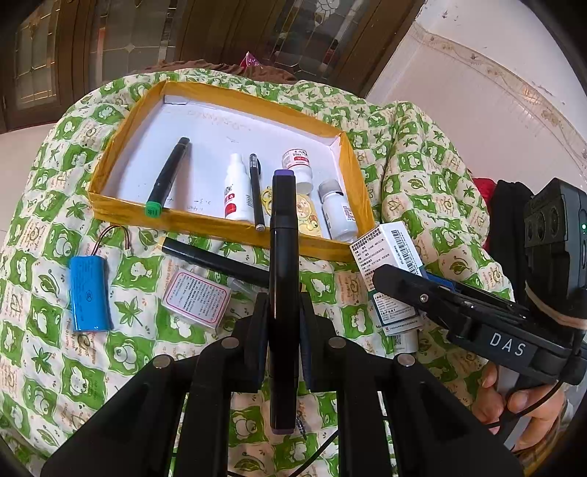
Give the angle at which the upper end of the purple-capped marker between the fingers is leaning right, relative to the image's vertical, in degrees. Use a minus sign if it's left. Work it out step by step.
Ends: upper x=283, y=169; lower x=284, y=433
Result: 0
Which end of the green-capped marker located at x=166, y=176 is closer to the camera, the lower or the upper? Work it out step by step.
Ends: upper x=185, y=137; lower x=150, y=217
Axis, lower to upper (right, down, forward): x=-0.21, y=-0.72, z=0.66
Result: Lower.
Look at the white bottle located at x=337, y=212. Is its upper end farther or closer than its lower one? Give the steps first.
Ends: upper x=325, y=180; lower x=347, y=244
Axis, lower to upper (right, down, forward): x=-0.20, y=-0.89, z=0.41
Result: Farther.
